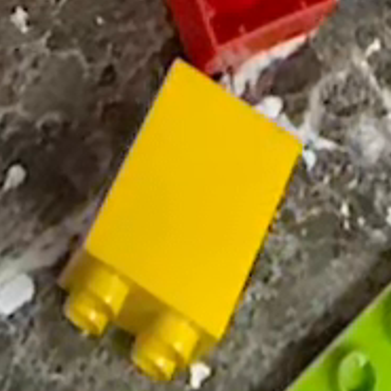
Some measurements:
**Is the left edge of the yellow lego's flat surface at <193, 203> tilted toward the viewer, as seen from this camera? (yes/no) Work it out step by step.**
Normal (right, down, forward): [0.24, -0.22, -0.95]
Result: Yes

